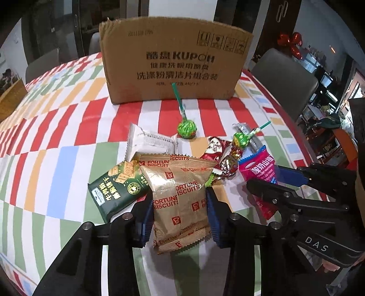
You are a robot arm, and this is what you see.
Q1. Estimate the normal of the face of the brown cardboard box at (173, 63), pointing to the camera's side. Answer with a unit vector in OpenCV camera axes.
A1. [0.18, 0.83, -0.53]

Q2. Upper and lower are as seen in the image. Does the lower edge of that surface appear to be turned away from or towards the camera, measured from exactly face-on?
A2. away

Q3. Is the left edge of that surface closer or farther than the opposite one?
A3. closer

